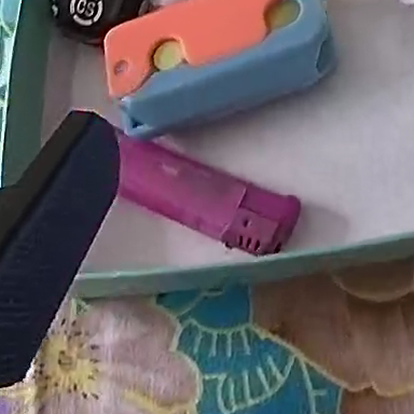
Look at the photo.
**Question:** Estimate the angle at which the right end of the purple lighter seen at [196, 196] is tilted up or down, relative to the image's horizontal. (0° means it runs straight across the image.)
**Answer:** Down by 25°

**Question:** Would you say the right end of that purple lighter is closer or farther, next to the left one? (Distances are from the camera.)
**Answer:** Closer

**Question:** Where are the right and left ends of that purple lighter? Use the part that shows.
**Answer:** [292, 237] and [102, 150]

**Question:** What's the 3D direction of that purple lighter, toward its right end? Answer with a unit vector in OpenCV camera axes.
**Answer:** (0.81, 0.37, -0.45)

